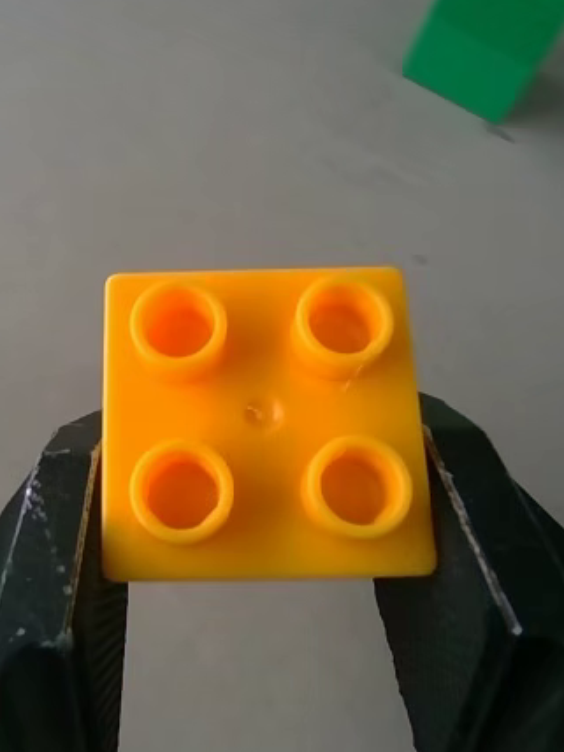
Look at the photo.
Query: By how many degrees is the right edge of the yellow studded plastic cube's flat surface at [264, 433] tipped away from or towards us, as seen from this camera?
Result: 5° away
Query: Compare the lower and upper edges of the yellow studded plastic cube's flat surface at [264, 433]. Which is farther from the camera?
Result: Upper
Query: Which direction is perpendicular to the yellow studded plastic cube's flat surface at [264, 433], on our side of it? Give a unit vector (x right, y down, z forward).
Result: x=0.11, y=-0.29, z=-0.95
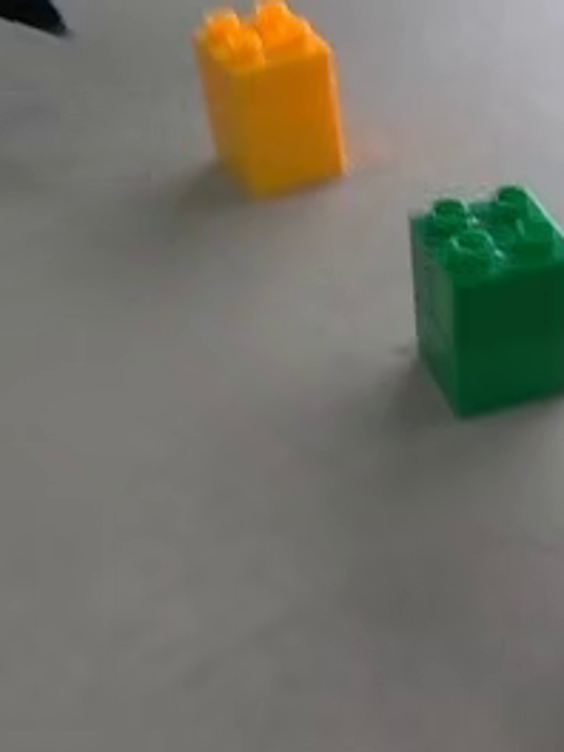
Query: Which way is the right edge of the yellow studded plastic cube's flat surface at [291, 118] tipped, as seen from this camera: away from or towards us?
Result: Away
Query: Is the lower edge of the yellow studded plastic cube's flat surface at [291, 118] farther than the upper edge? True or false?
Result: True
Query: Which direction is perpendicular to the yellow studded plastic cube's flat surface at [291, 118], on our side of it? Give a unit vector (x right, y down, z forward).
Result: x=0.32, y=0.54, z=-0.78
